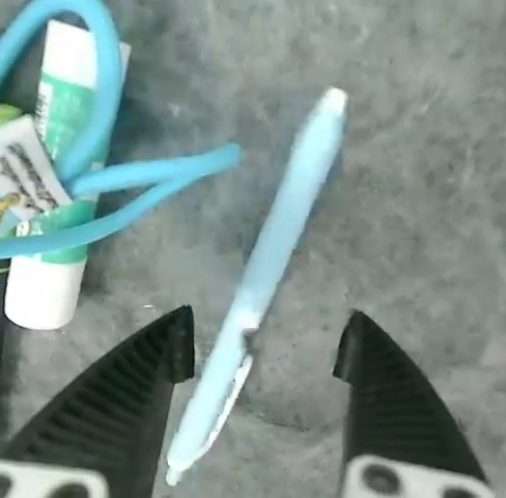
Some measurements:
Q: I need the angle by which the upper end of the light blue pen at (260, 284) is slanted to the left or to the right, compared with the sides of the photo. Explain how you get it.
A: Ends: upper (340, 89); lower (178, 488)
Result: Right by 22 degrees
